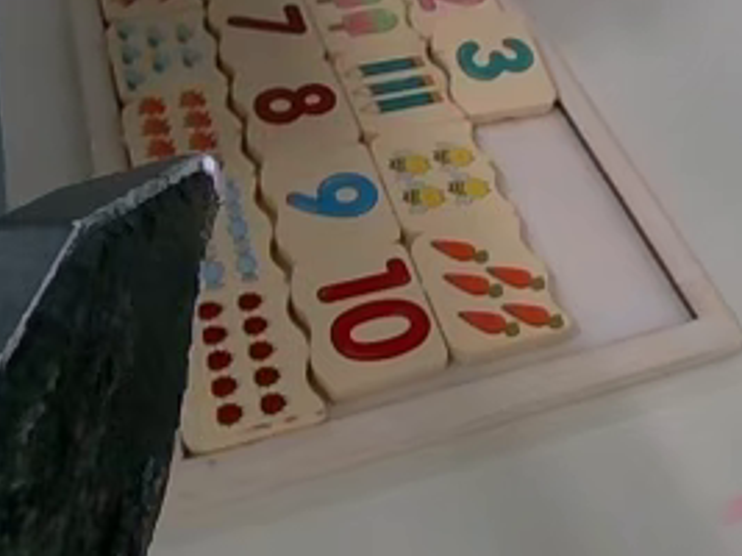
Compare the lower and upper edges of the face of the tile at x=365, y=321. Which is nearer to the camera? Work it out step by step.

Normal (right, down, forward): [-0.01, -0.65, -0.76]
Result: The lower edge.

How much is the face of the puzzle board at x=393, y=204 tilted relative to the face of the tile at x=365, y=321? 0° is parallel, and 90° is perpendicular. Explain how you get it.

Normal (right, down, forward): [0.01, -0.65, -0.76]
Other normal: [-0.01, -0.65, -0.76]
Result: 1°.

